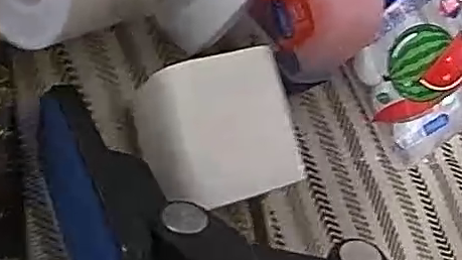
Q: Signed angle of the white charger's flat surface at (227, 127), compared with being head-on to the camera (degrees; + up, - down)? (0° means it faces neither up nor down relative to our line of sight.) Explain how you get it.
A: Normal (right, down, forward): [0.43, -0.24, -0.87]
Result: 16
